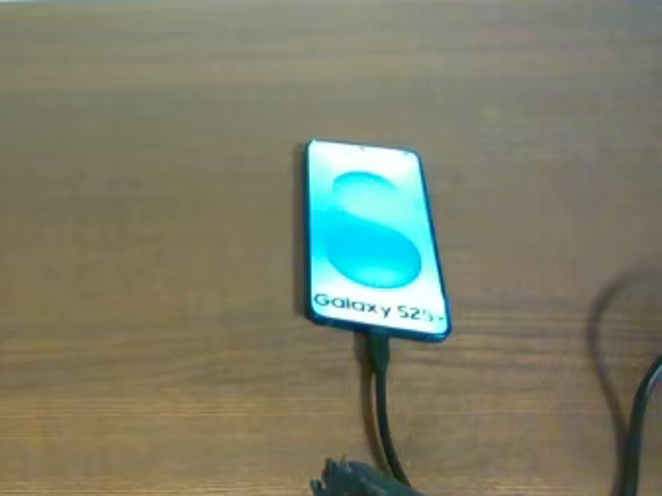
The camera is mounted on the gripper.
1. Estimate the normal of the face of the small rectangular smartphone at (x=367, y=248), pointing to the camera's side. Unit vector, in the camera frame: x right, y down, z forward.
(0.26, -0.65, -0.71)
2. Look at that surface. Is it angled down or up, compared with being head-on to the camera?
Up
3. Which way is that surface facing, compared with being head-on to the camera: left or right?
Right
